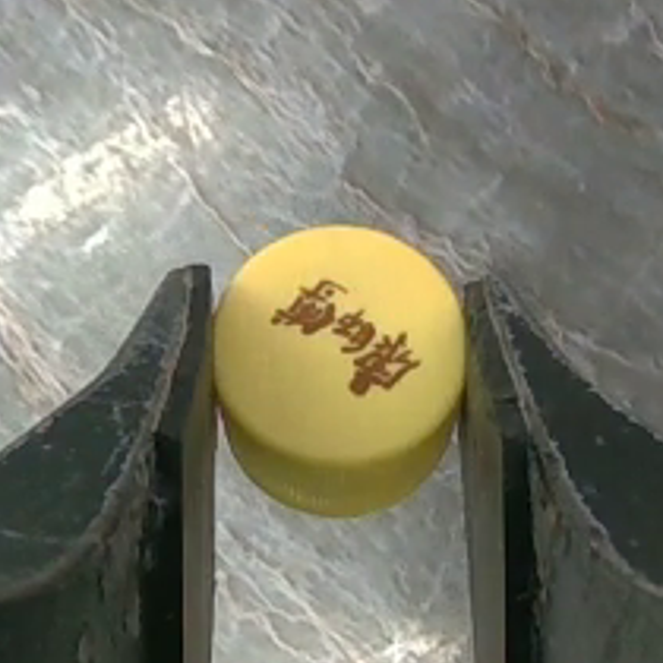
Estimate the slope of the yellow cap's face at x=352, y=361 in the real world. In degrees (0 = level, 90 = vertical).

31 degrees.

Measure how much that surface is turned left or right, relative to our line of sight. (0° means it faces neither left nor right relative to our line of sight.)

1 degree right.

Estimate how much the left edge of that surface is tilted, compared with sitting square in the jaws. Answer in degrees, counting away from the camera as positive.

-1

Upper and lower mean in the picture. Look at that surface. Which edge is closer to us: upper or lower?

The lower edge.

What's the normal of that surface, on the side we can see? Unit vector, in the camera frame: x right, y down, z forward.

(-0.01, -0.43, -0.90)

